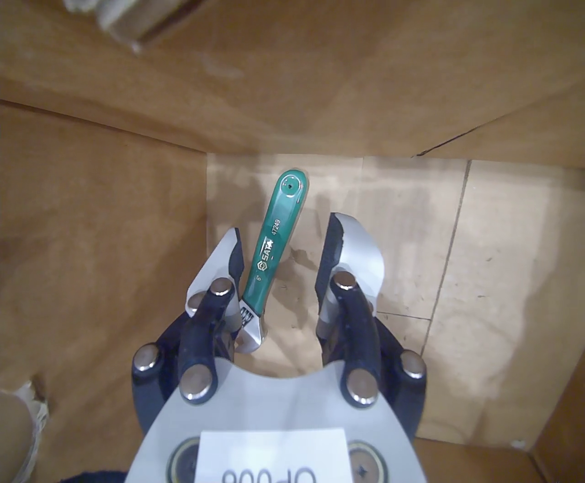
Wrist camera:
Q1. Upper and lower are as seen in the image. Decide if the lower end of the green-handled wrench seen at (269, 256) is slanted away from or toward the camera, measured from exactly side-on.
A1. away from the camera

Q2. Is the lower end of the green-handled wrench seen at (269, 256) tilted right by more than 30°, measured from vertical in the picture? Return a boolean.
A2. false

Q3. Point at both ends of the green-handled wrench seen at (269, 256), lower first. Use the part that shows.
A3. (239, 352) and (295, 168)

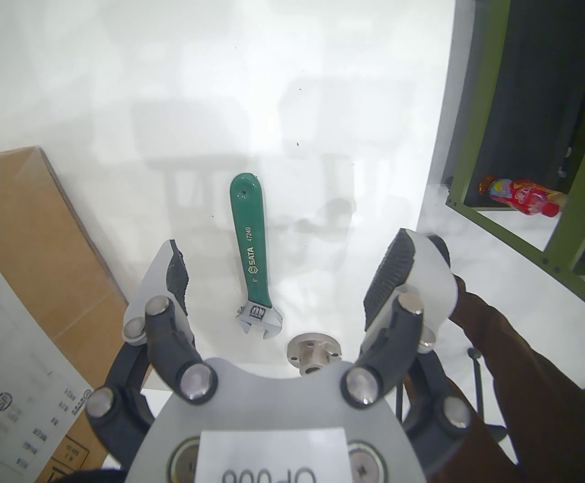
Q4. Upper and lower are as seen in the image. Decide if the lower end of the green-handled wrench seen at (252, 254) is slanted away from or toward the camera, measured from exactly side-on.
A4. away from the camera

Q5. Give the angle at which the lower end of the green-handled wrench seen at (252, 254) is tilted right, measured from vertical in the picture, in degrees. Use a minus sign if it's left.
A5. 6

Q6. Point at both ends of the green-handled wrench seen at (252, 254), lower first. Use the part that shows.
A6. (261, 339) and (243, 173)

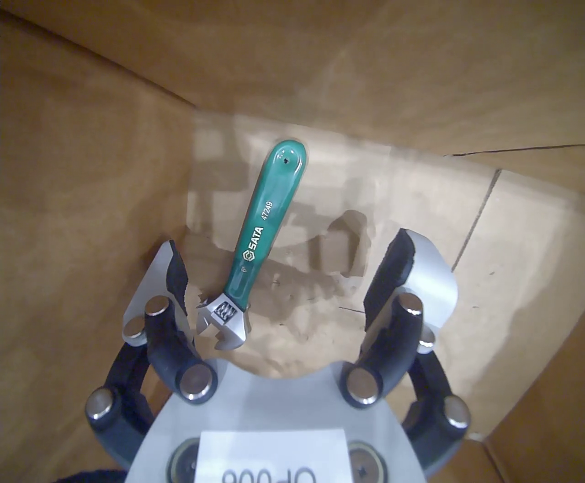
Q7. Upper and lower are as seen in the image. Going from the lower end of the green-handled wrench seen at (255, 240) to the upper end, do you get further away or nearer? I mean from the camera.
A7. nearer

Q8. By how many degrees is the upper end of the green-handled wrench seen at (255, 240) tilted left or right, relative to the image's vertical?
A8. right by 22°

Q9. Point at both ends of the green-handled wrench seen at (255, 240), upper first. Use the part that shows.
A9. (295, 140) and (212, 347)

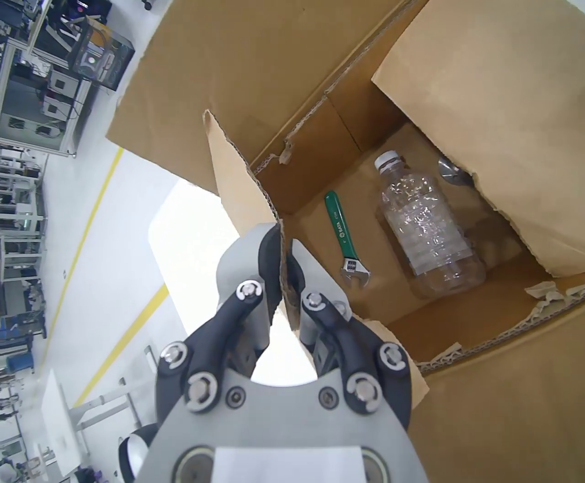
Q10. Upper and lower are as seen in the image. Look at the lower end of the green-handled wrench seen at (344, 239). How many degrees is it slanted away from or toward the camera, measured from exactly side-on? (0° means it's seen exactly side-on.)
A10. toward the camera by 6°

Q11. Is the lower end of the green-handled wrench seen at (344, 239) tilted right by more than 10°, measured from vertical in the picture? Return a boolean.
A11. true

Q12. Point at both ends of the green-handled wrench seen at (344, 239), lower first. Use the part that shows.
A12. (360, 288) and (328, 191)

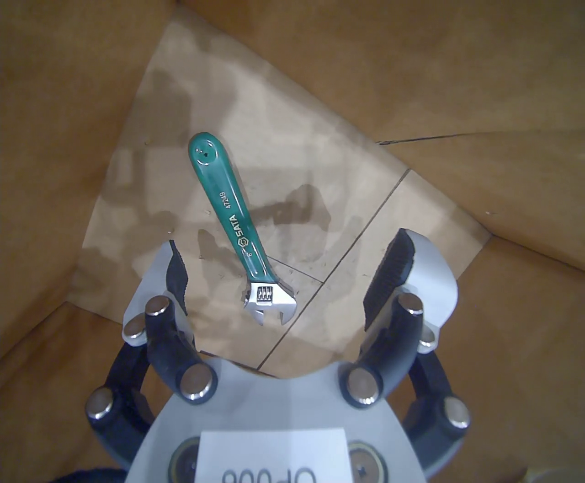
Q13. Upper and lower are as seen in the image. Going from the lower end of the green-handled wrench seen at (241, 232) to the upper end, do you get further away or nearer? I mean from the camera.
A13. nearer

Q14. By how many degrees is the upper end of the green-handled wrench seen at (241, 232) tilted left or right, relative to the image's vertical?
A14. left by 23°

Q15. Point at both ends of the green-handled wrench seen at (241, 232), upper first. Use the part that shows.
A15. (200, 132) and (281, 325)

